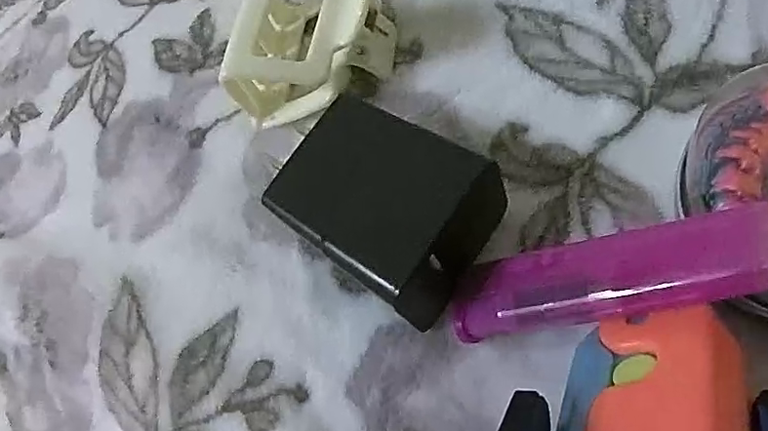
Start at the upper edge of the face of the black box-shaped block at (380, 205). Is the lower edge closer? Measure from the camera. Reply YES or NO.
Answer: YES
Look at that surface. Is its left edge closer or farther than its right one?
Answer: farther
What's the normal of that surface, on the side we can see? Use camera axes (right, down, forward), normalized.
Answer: (-0.34, -0.41, -0.84)
